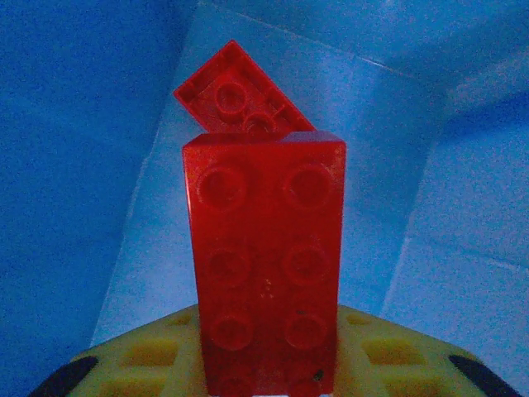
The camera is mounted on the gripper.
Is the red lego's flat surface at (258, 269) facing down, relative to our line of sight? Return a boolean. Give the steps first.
Normal (right, down, forward): [0.05, 0.26, -0.97]
Result: True
